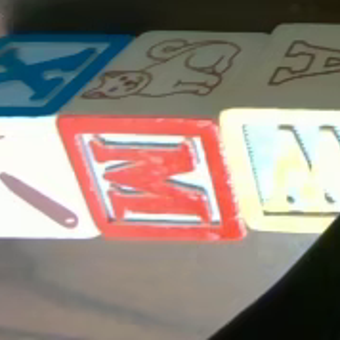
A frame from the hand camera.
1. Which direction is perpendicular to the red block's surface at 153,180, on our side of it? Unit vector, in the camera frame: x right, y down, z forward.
(-0.43, 0.61, -0.66)
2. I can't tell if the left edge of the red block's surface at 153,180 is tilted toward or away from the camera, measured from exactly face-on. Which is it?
away from the camera
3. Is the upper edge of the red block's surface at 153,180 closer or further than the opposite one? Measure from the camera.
closer
